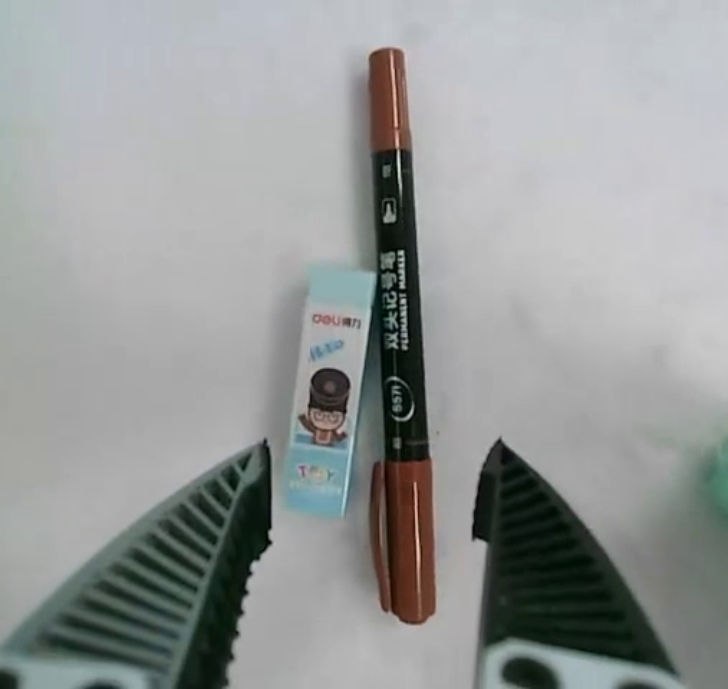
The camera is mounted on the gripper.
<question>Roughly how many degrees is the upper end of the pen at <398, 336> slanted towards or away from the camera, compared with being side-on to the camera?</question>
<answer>1° away</answer>
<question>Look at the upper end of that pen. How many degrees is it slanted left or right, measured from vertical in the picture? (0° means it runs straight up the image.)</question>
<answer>2° left</answer>
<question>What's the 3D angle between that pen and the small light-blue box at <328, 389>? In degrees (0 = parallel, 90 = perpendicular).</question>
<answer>11°</answer>
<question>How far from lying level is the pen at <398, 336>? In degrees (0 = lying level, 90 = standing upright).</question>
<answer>0°</answer>
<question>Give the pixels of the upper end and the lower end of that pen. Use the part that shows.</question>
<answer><388, 47> and <410, 622></answer>
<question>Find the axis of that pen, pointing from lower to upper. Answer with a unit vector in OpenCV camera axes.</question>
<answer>x=-0.04, y=-1.00, z=0.00</answer>
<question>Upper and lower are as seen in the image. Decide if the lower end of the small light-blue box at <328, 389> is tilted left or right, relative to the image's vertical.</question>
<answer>left</answer>
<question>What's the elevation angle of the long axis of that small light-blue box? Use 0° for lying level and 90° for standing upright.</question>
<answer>1°</answer>
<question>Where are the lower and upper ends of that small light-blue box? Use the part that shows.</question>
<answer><310, 513> and <346, 269></answer>
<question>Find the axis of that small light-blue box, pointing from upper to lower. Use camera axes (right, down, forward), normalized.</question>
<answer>x=-0.15, y=0.99, z=0.01</answer>
